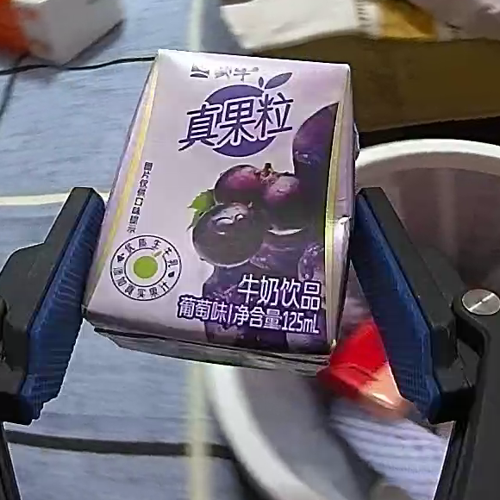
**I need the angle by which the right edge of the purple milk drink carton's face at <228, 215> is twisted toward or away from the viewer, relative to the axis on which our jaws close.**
toward by 5 degrees

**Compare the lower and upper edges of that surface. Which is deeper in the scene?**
upper

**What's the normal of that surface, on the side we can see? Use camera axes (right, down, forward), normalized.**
(-0.04, -0.32, -0.95)

